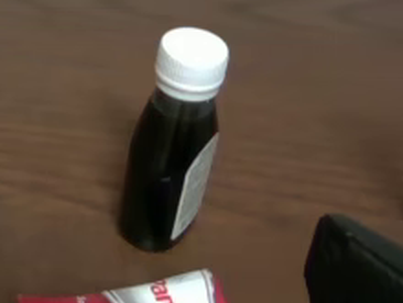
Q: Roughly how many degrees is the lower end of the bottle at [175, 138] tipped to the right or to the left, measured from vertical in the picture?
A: left by 15°
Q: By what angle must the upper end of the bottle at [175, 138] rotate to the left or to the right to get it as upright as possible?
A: turn it left by 3°
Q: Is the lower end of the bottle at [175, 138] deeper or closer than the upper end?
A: deeper
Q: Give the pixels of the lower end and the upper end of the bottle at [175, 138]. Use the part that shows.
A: [144, 249] and [204, 30]
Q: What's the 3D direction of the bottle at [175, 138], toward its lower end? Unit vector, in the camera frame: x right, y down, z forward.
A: [-0.25, 0.81, 0.53]
